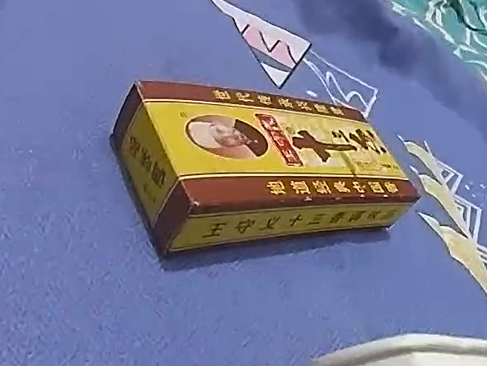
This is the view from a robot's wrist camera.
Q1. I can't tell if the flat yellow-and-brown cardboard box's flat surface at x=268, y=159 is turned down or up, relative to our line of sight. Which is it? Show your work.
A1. Normal (right, down, forward): x=0.47, y=-0.67, z=-0.58
Result: Up

